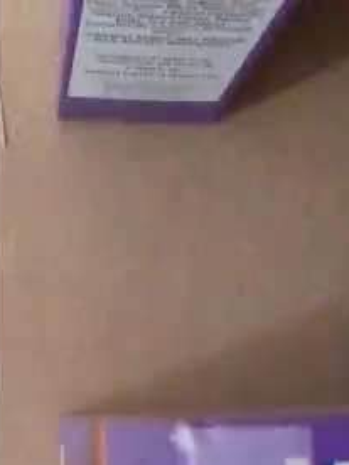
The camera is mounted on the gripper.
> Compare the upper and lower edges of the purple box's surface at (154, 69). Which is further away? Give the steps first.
Normal (right, down, forward): [-0.01, 0.99, -0.16]
Result: lower
